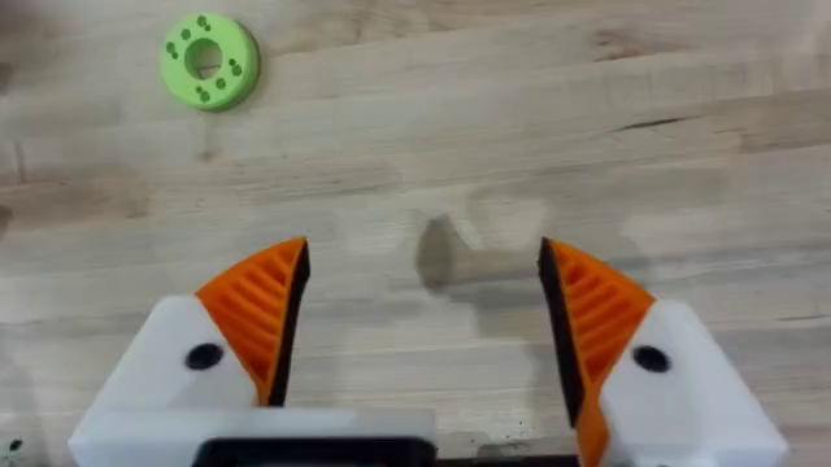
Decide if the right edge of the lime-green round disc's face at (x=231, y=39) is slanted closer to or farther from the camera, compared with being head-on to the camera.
Closer
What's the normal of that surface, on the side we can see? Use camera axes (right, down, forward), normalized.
(-0.15, 0.02, -0.99)
